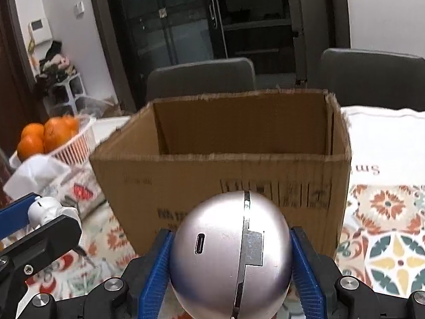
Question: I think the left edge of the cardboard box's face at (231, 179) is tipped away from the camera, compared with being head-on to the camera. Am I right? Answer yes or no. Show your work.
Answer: Normal (right, down, forward): [-0.30, 0.54, -0.79]
Result: yes

